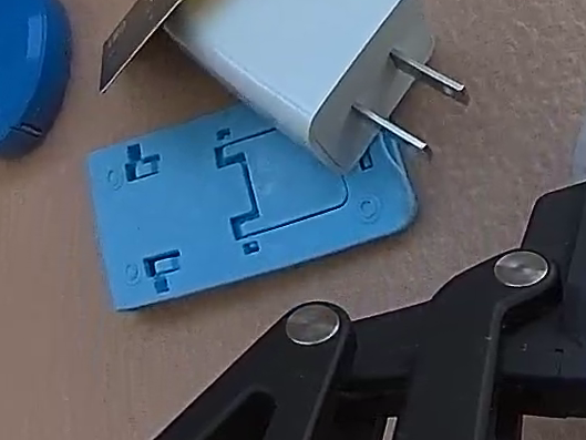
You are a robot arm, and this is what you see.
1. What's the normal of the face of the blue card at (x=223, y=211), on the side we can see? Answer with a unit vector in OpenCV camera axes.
(-0.35, -0.13, -0.93)
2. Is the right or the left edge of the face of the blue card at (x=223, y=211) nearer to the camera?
right
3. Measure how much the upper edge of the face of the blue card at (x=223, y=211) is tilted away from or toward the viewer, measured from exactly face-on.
away by 9°
